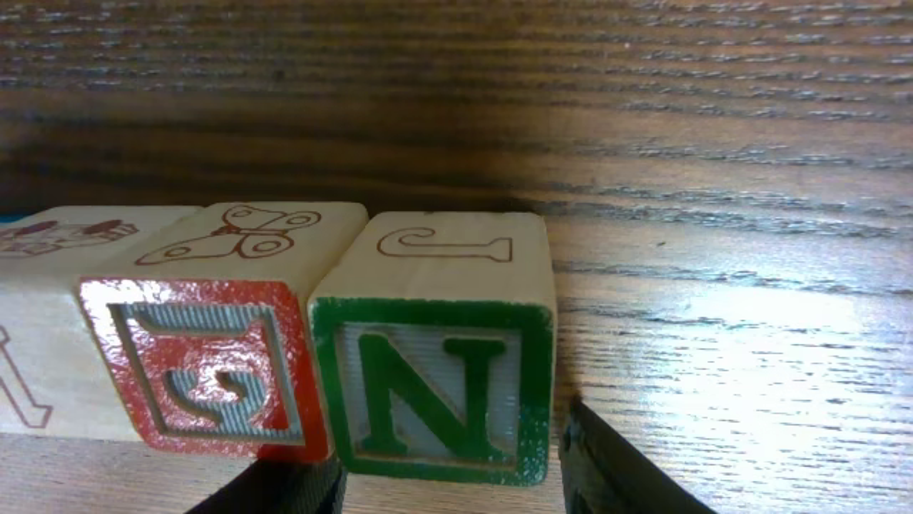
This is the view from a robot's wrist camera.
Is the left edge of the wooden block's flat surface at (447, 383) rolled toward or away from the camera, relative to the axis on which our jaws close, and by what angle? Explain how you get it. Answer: Normal (right, down, forward): (-0.10, 0.38, -0.92)
Line between the fingertips: (1.00, 0.01, 0.00)
Result: 6 deg away from the camera
